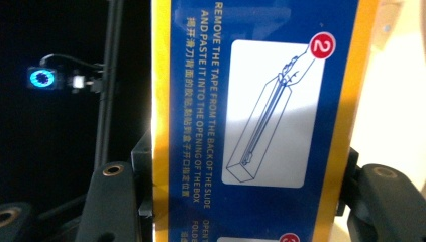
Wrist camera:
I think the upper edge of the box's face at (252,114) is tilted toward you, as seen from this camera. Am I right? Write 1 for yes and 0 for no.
1
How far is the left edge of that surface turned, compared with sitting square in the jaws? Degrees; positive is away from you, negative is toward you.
1
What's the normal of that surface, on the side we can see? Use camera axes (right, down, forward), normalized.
x=0.00, y=0.23, z=-0.97
